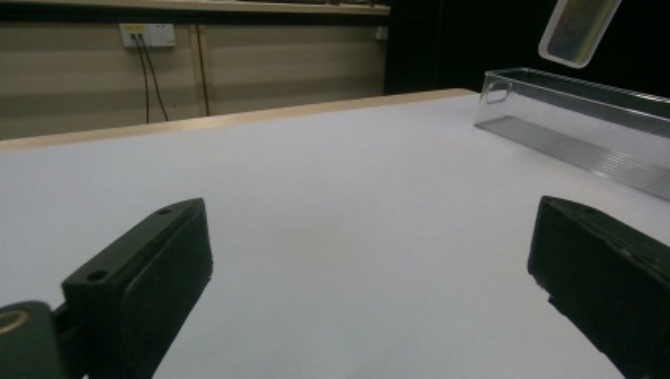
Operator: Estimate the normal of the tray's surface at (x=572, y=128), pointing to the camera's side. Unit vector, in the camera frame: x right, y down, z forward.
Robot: (-0.83, 0.27, -0.49)
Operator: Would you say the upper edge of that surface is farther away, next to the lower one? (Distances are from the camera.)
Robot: Nope.
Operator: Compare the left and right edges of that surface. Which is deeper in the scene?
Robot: Left.
